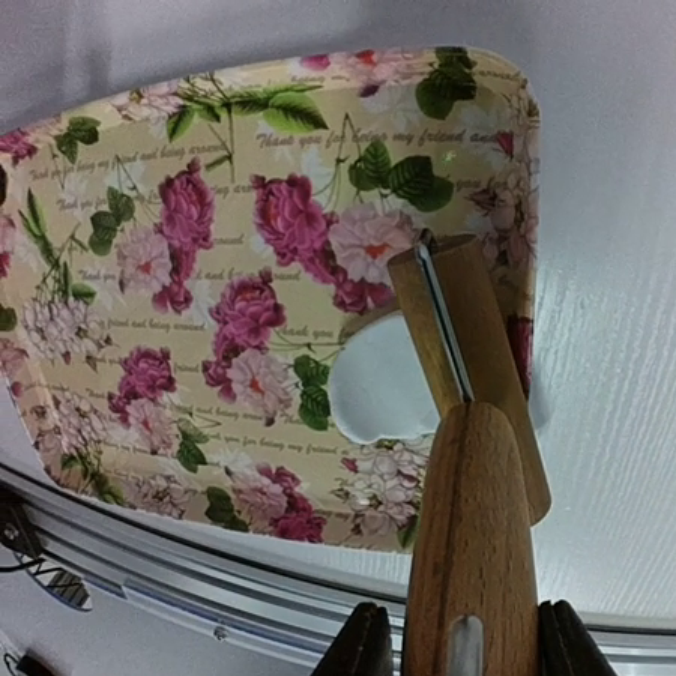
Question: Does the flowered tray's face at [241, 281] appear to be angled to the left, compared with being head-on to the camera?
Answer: yes

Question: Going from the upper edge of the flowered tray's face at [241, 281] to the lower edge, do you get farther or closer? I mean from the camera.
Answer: farther

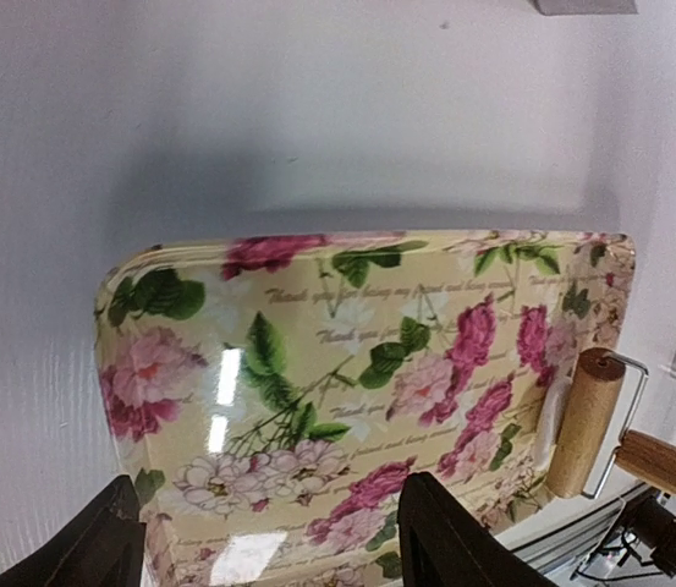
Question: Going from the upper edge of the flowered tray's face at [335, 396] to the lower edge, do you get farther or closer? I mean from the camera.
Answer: farther

